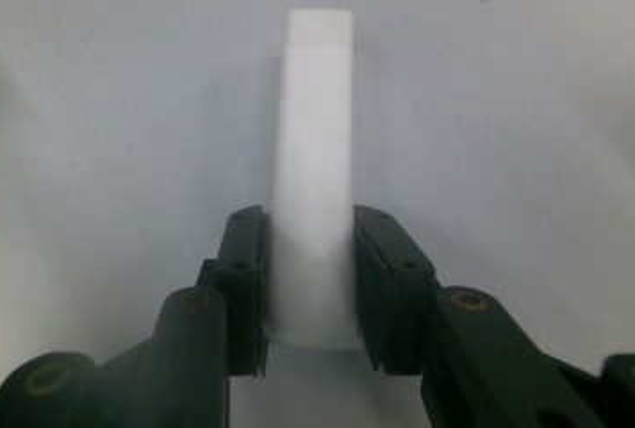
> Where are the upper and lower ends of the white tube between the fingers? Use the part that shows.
(322,11) and (306,347)
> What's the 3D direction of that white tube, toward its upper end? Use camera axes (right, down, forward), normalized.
x=0.04, y=-0.97, z=0.23
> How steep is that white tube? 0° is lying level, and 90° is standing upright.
2 degrees.
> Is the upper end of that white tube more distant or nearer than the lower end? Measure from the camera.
More distant.
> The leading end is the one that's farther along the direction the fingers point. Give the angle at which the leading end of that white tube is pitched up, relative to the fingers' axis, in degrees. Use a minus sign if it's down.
59
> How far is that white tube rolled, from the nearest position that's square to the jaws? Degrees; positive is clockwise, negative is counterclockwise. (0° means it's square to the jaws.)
4
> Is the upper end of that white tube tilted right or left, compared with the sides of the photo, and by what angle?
3 degrees right.
